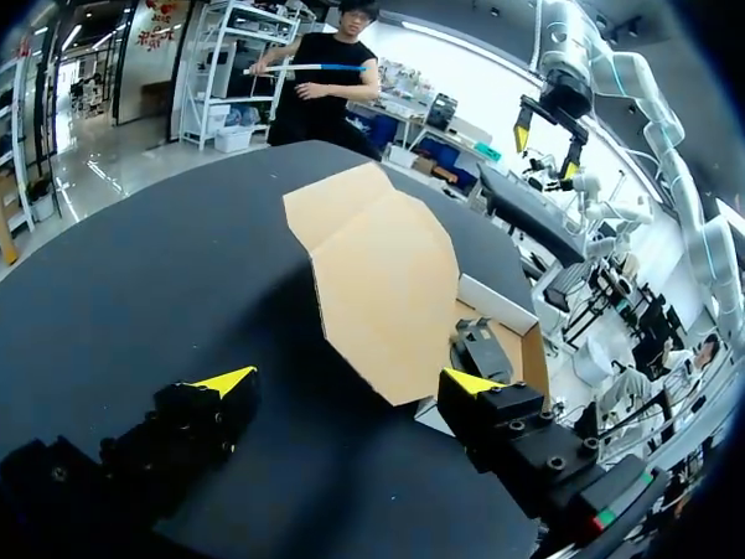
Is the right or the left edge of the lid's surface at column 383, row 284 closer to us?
left
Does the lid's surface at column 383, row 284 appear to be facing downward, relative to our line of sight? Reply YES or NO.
NO
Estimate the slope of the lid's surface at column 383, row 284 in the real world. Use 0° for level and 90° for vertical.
27°
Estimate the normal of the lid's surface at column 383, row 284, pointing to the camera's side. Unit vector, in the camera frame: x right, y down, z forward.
x=0.69, y=-0.42, z=-0.58
